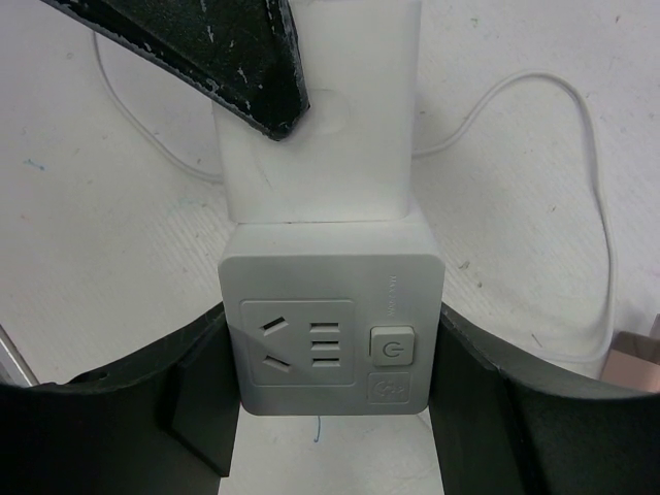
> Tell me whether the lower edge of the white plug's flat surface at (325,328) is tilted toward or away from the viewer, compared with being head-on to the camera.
Away
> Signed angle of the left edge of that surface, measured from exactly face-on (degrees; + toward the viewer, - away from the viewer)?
-2
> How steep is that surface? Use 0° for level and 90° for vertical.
27 degrees
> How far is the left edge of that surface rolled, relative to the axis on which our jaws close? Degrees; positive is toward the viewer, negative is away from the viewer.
0
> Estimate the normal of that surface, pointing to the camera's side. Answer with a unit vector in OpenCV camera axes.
(-0.02, 0.38, -0.93)
